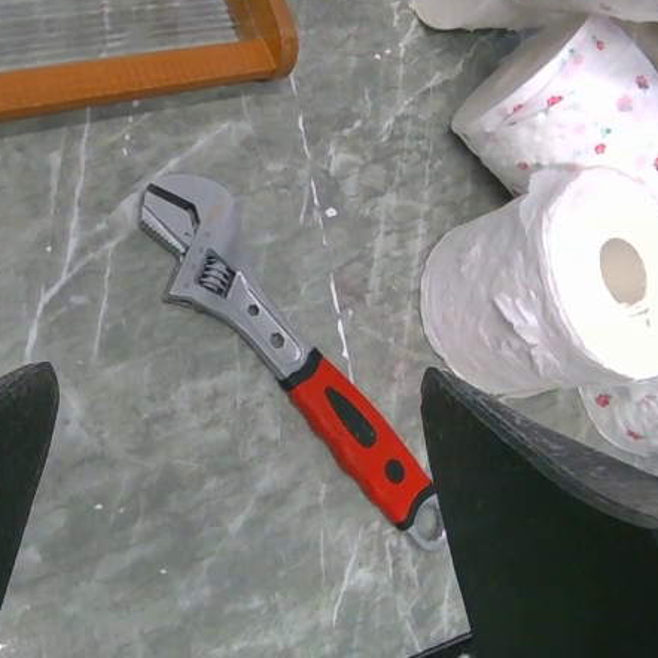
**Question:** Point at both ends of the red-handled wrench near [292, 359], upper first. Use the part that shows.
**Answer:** [148, 186] and [445, 543]

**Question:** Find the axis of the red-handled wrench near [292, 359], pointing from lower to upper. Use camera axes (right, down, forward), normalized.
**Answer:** x=-0.62, y=-0.76, z=-0.21

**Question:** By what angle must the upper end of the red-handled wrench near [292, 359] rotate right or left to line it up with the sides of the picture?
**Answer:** Turn it 40° right.

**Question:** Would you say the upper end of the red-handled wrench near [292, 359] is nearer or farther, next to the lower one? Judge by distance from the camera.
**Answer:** Nearer.

